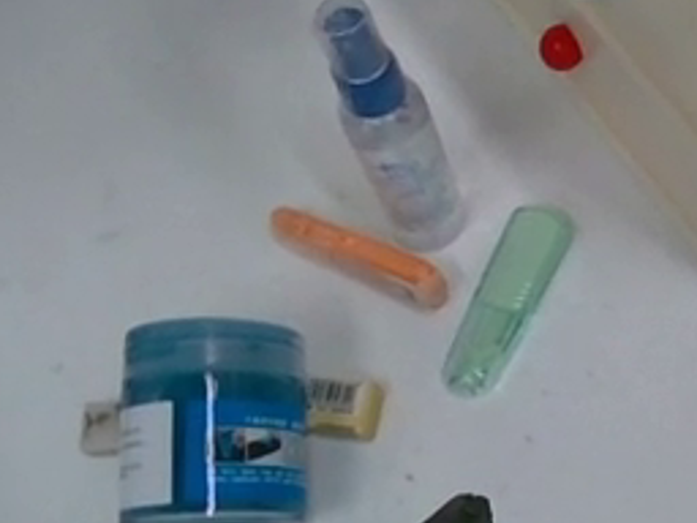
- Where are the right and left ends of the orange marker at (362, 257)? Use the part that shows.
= (449, 293) and (271, 219)
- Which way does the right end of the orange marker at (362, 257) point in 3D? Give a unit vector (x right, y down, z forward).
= [0.77, 0.32, -0.56]
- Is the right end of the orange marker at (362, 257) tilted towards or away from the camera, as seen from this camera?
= towards the camera
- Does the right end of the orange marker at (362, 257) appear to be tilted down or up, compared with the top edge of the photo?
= down
